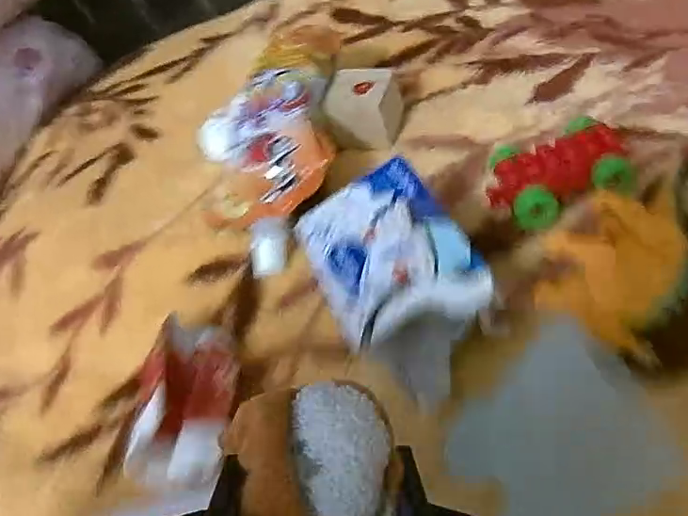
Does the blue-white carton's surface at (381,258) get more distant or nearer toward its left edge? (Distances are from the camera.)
more distant

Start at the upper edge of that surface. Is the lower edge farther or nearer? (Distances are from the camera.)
nearer

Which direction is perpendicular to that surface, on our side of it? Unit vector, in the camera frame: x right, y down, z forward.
(-0.38, -0.51, -0.77)

